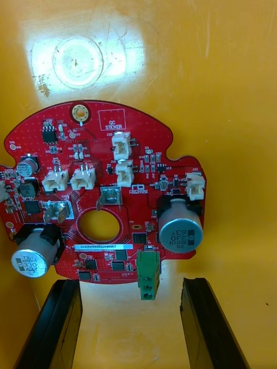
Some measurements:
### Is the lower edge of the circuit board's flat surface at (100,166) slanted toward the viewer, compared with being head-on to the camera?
No.

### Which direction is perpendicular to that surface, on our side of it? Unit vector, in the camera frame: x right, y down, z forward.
[-0.04, 0.45, -0.89]

